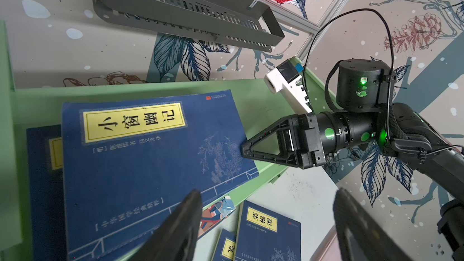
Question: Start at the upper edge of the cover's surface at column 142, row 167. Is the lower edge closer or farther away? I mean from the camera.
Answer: closer

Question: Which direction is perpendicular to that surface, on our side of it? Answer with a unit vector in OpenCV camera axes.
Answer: x=0.42, y=-0.47, z=-0.78

